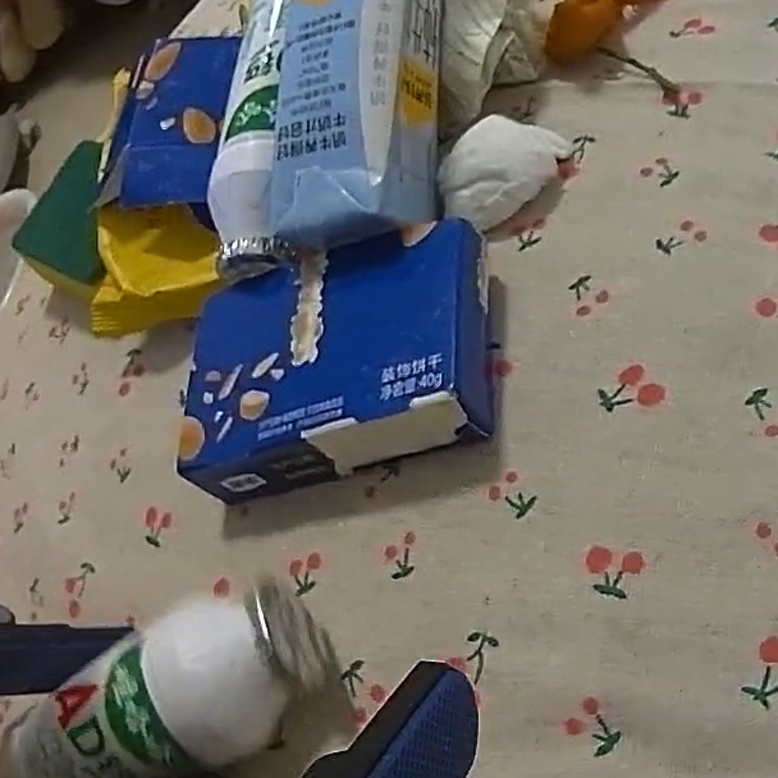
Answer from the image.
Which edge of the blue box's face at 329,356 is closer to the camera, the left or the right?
right
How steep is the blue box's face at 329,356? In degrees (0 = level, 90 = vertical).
2°
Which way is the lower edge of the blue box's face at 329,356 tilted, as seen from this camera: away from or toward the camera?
toward
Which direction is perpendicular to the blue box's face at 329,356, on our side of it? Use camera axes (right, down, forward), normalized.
[-0.46, -0.47, -0.75]
